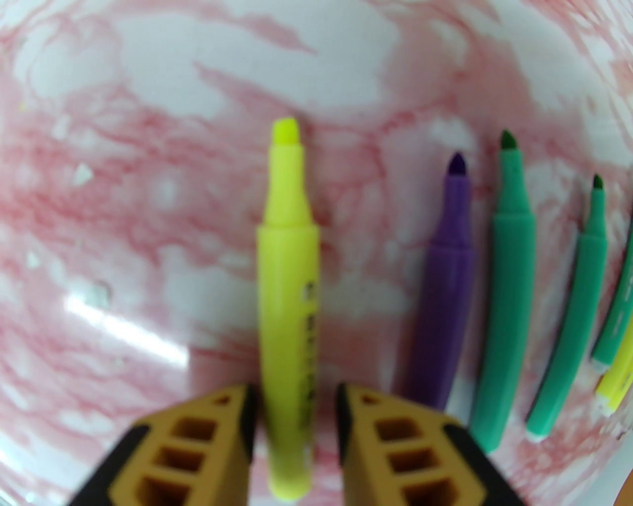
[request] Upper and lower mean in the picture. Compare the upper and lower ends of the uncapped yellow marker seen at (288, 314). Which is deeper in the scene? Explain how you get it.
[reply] Ends: upper (286, 117); lower (291, 501)
Axis, lower to upper (right, down, forward): (0.00, -0.99, -0.12)
Result: the lower end
